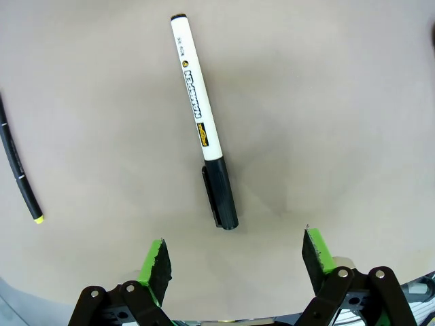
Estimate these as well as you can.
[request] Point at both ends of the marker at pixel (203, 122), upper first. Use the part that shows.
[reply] (179, 14) and (228, 229)
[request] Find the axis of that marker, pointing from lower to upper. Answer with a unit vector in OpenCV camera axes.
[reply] (-0.21, -0.94, -0.25)
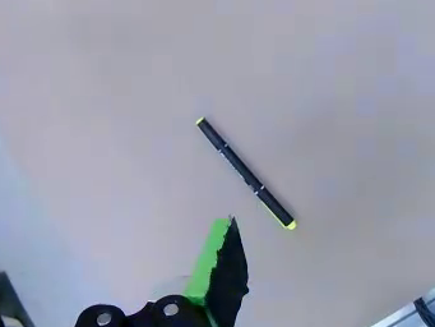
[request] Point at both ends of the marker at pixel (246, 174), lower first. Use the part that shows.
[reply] (294, 228) and (199, 119)
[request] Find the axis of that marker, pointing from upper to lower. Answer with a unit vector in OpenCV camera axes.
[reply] (0.65, 0.76, -0.01)
